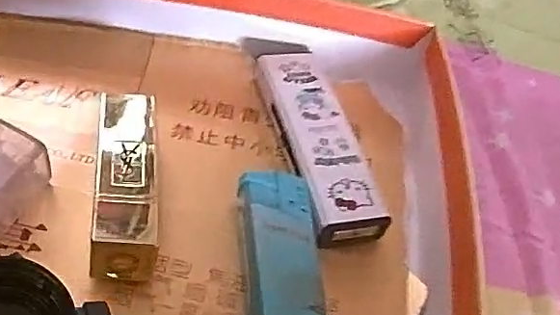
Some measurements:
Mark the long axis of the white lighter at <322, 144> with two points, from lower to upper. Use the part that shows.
<363, 244> and <275, 45>
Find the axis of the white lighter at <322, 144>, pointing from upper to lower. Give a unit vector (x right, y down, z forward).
(0.30, 0.76, -0.58)
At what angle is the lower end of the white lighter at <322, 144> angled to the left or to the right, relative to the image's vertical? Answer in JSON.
{"direction": "right", "degrees": 24}
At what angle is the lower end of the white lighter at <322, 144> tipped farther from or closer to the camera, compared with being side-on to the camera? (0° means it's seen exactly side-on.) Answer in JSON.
{"direction": "closer", "degrees": 36}
